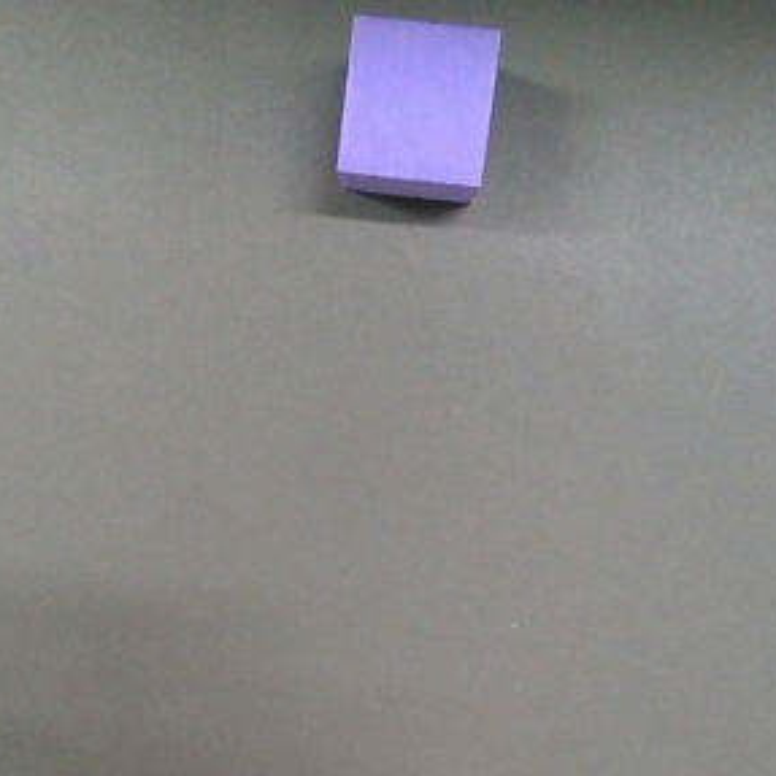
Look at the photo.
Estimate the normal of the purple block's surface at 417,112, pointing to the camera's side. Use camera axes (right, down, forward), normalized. x=-0.04, y=0.08, z=-1.00
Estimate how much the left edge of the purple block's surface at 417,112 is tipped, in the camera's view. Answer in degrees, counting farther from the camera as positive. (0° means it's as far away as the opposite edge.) 1
